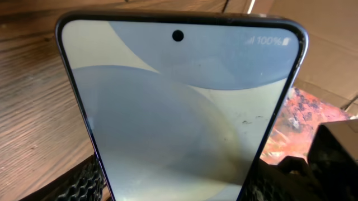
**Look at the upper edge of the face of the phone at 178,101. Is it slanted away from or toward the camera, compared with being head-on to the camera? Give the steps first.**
Normal (right, down, forward): x=-0.03, y=0.51, z=-0.86
Result: toward the camera

